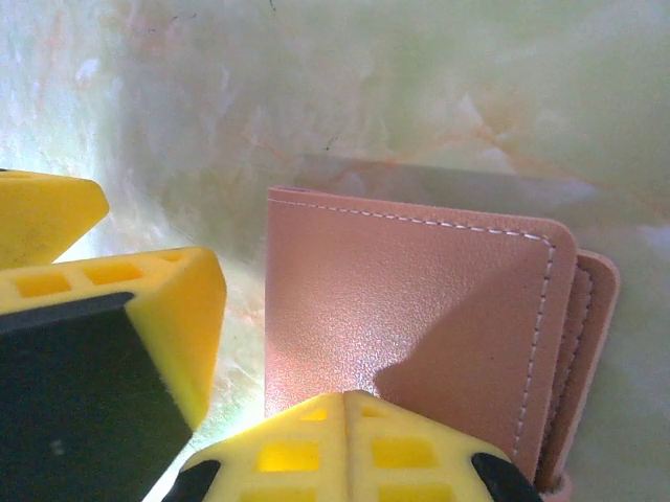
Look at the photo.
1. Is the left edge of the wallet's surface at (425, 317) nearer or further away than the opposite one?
further away
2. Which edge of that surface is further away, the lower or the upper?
lower
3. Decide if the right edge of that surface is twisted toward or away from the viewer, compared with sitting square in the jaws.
toward
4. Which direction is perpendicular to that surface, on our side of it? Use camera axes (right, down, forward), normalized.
[-0.64, 0.16, -0.75]
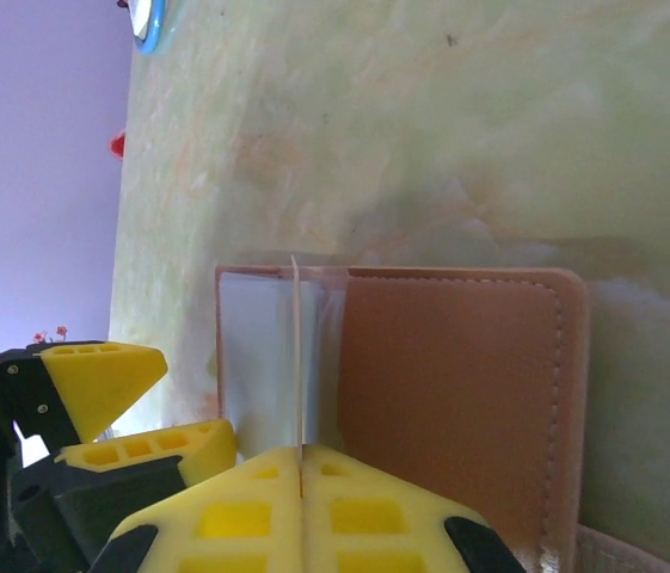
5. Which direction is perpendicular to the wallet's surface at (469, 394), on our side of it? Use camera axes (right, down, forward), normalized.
[-0.81, 0.00, -0.59]
